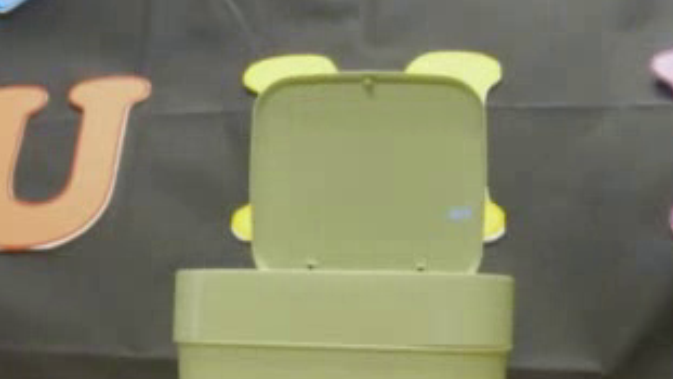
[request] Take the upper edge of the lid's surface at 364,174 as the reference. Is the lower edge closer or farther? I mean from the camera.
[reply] closer
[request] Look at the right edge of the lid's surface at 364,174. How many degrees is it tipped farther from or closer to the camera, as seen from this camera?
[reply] closer by 1 deg
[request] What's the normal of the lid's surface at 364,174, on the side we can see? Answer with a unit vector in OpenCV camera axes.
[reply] (-0.07, -0.15, -0.99)
